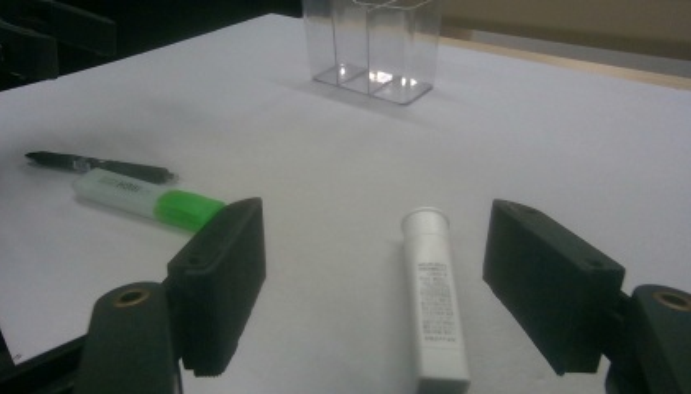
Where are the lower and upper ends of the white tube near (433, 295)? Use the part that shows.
(448, 393) and (421, 210)
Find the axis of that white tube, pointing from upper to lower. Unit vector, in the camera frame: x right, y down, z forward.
(-0.05, 0.67, -0.74)
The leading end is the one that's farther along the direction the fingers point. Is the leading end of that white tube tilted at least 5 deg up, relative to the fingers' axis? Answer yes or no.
yes
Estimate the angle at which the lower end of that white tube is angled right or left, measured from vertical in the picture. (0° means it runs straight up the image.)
8 deg right
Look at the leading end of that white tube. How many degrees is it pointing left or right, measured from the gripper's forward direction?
4 deg right
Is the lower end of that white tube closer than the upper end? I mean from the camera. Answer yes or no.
yes
